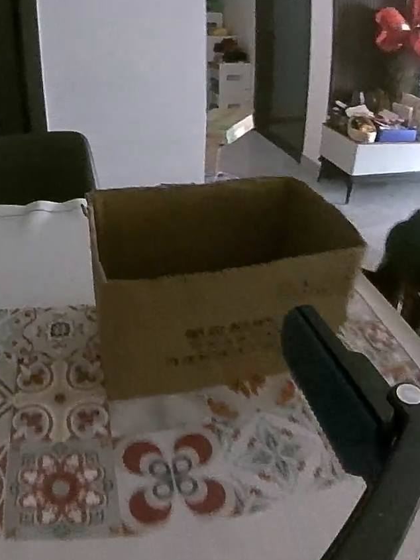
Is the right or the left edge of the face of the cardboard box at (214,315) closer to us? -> Left
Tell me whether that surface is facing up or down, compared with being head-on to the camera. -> Down
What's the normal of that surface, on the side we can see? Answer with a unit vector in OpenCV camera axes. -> [0.27, 0.63, -0.73]
